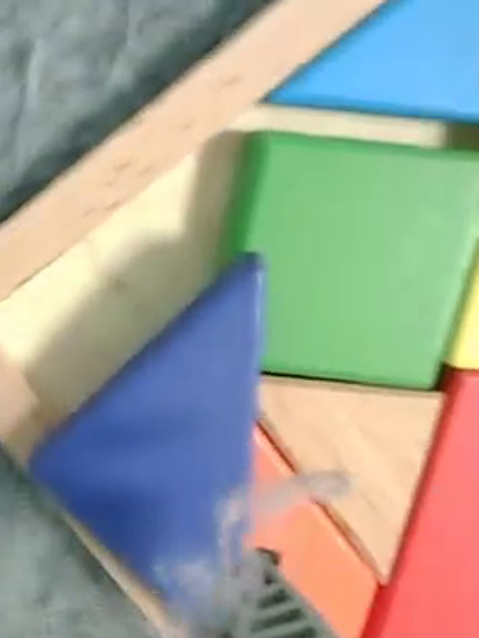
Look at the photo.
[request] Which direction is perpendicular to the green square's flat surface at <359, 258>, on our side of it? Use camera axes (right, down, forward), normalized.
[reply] x=0.28, y=0.17, z=-0.94
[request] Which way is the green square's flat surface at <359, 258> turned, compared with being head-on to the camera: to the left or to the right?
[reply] Right.
